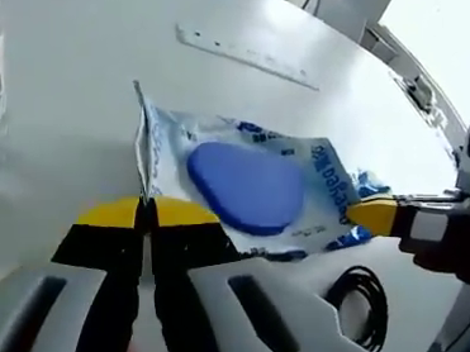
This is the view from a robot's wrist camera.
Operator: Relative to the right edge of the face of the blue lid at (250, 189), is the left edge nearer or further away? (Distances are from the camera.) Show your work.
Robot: Normal (right, down, forward): [0.56, -0.44, -0.70]
Result: nearer
